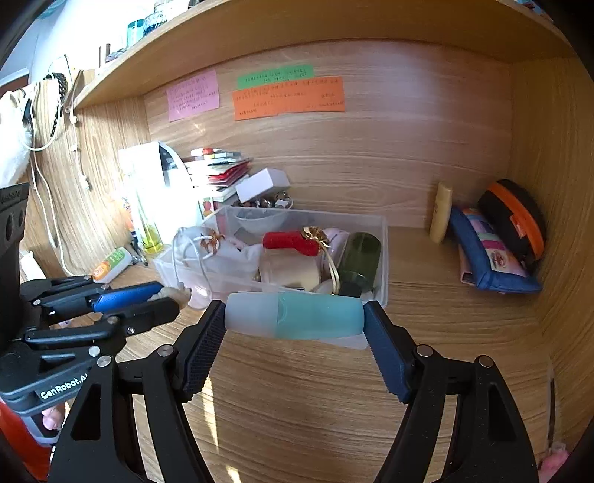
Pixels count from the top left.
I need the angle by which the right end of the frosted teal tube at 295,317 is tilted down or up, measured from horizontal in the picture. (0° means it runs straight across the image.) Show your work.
Ends: right 366,317; left 224,312
Result: down by 2°
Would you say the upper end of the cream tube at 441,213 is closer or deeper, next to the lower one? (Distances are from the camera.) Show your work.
Ends: upper 446,183; lower 434,243
Axis, lower to upper (right, down, forward): [-0.11, -0.84, -0.53]
Result: closer
